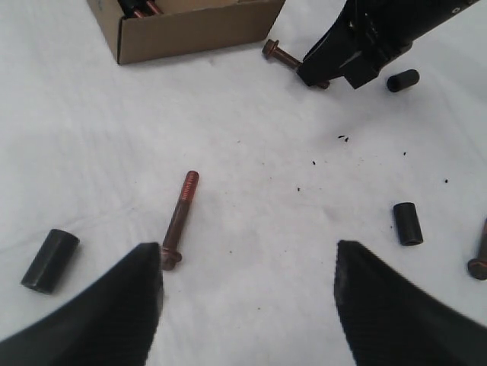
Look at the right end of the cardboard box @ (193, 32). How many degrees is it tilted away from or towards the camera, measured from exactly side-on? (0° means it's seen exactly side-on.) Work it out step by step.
Ends: right (286, 20); left (97, 43)
Axis, left to right (right, down, forward): [0.81, -0.31, 0.49]
Result: 29 deg away from the camera
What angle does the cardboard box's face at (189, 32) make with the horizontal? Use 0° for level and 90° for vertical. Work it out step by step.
Normal (right, down, forward): [0.46, 0.86, -0.21]
Up: [0.33, -0.40, -0.86]
Result: 89 deg
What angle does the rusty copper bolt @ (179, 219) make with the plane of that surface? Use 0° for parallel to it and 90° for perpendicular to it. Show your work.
Ends: upper (194, 171); lower (164, 270)
Axis, lower to upper (right, down, forward): [0.16, -0.81, 0.56]
Other normal: [0.46, 0.86, -0.21]
Result: 48 deg
